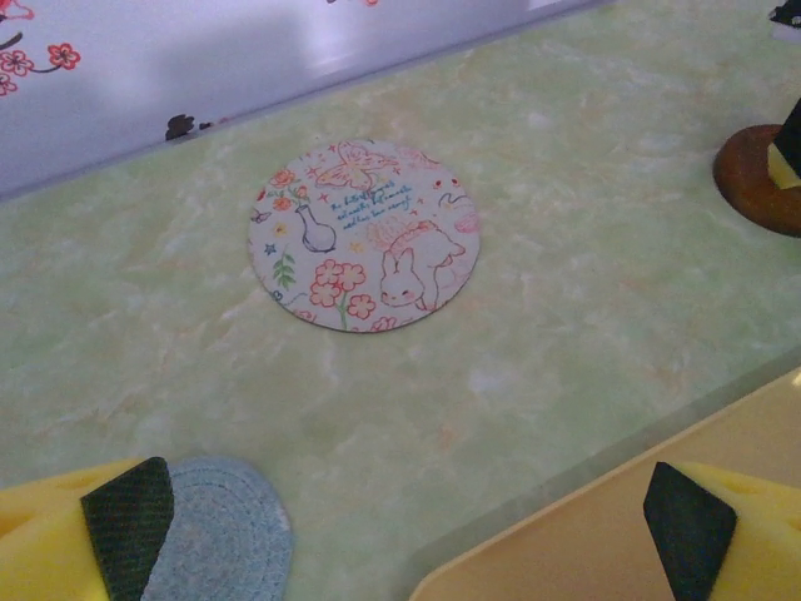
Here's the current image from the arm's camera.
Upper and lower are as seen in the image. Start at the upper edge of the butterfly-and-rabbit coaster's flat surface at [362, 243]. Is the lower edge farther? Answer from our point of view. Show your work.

Normal (right, down, forward): (-0.03, -0.50, -0.86)
Result: no

